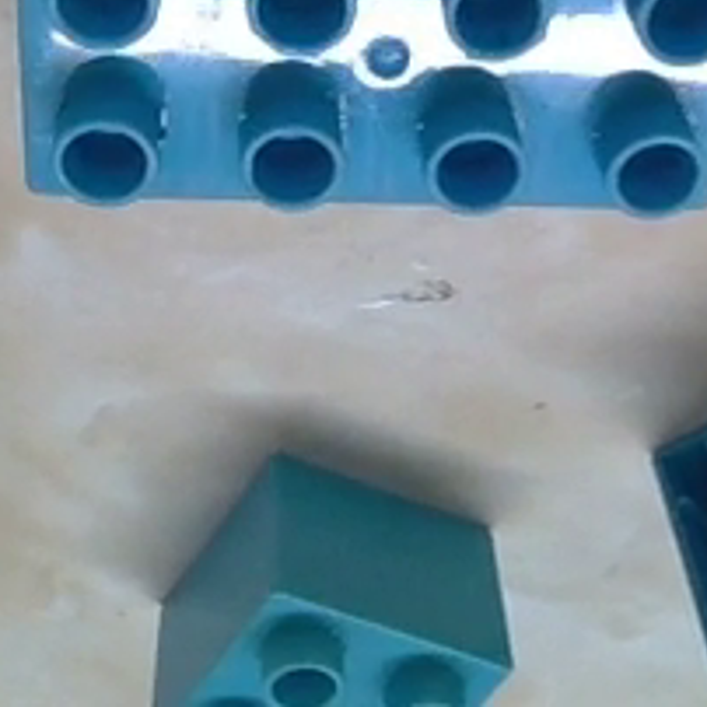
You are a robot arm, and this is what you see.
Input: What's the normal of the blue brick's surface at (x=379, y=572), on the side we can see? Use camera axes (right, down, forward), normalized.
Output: x=0.49, y=-0.63, z=-0.60
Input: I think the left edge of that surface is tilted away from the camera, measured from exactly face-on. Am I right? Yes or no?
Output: No.
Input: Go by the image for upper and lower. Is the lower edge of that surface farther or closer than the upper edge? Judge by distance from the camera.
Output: Closer.
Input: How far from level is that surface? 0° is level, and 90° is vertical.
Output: 90 deg.
